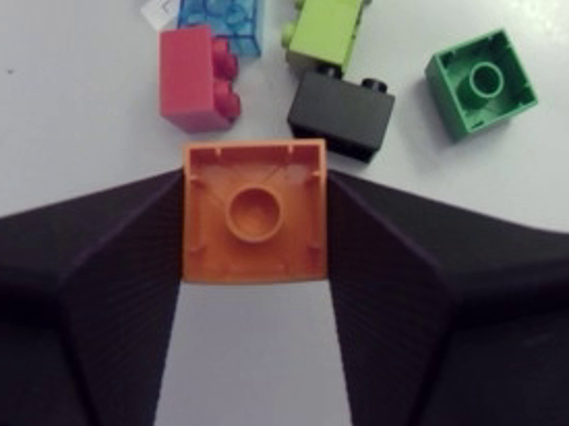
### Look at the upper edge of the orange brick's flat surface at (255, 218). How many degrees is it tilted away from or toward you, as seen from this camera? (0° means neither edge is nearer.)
toward me by 7°

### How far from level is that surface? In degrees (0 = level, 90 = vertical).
10°

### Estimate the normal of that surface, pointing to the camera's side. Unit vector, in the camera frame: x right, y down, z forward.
x=0.01, y=0.11, z=-0.99

